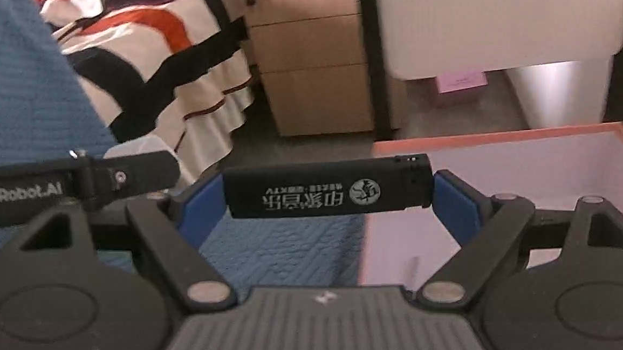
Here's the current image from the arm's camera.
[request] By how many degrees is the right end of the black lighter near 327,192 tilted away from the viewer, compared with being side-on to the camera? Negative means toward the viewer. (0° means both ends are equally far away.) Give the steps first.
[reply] Ends: right 433,180; left 220,197
Axis, left to right (right, down, forward): (1.00, -0.08, -0.06)
Result: -1
